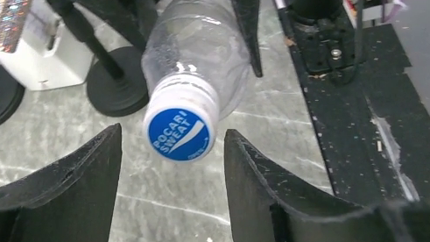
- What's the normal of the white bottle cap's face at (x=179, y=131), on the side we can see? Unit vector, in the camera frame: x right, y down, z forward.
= [-0.05, 0.50, -0.86]
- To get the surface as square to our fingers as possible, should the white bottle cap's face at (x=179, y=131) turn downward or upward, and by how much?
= Turn it down by 24 degrees.
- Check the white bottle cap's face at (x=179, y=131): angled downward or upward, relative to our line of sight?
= Down.
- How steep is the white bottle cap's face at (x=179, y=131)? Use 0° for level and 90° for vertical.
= 55 degrees.
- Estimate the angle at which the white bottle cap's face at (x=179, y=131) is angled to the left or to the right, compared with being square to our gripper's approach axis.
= Left by 7 degrees.
